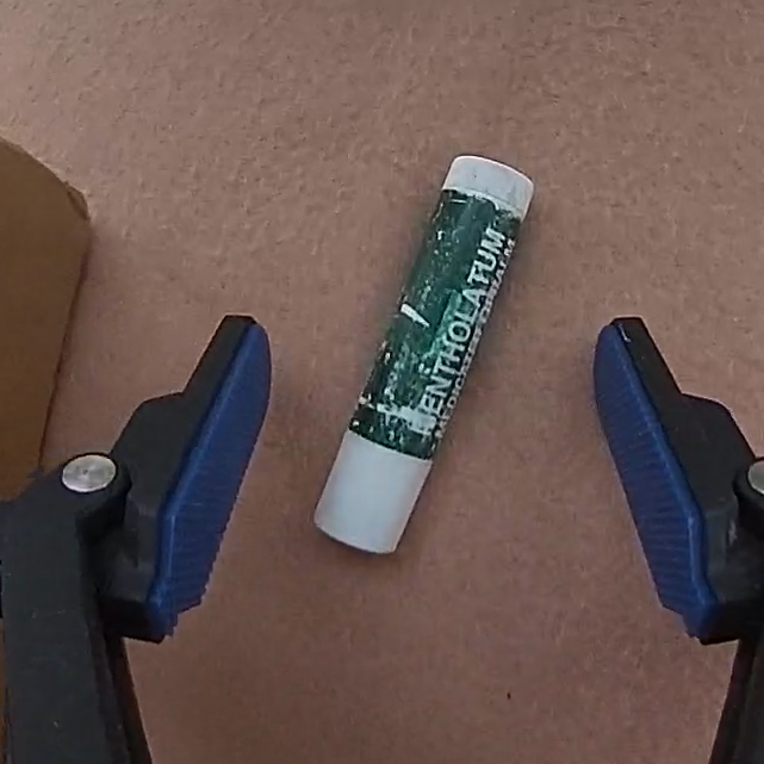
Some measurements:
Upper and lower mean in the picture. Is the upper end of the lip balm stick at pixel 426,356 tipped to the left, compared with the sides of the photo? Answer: No
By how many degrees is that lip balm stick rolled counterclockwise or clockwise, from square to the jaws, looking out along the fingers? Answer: 24 deg CW
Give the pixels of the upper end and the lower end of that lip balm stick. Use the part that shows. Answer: 498,162 and 351,546
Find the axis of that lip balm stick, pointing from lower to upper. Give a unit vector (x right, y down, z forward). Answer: x=0.36, y=-0.93, z=-0.03
